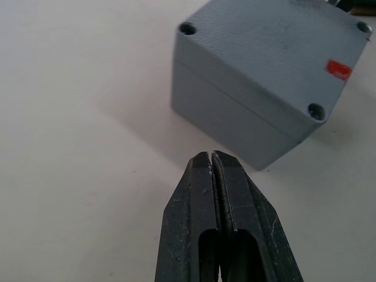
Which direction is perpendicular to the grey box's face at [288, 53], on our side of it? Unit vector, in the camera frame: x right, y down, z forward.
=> x=0.14, y=-0.42, z=-0.90
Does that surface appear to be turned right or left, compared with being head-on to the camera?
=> right
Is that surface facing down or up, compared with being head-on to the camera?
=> up
